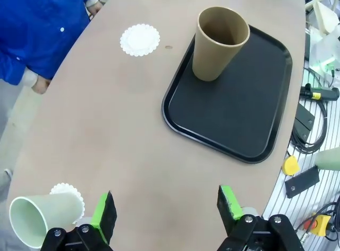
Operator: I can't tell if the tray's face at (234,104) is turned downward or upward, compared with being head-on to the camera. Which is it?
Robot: Upward.
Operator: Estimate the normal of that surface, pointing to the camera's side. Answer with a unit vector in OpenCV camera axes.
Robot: x=0.02, y=-0.17, z=-0.98
